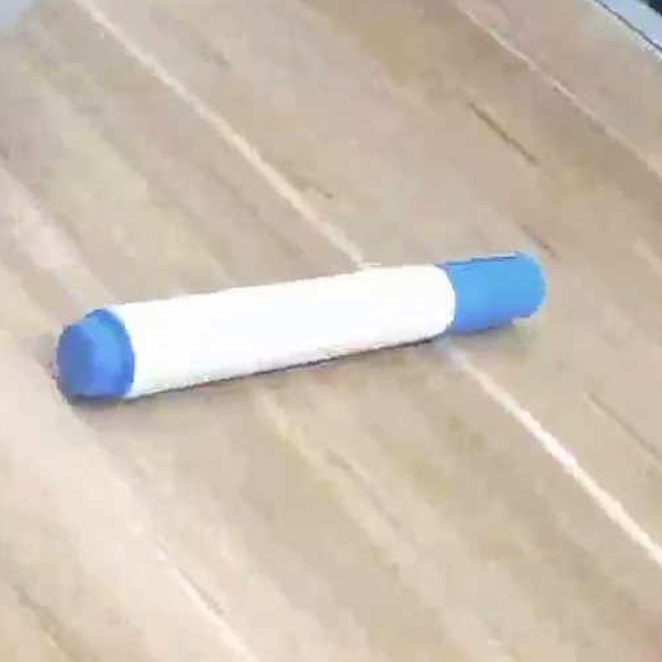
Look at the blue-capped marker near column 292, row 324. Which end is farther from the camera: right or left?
Right

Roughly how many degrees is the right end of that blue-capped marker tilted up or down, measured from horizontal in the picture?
Up by 10 deg

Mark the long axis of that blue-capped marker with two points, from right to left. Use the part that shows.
column 543, row 282 and column 54, row 364

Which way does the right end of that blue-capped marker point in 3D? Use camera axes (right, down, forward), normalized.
x=0.70, y=-0.12, z=0.71

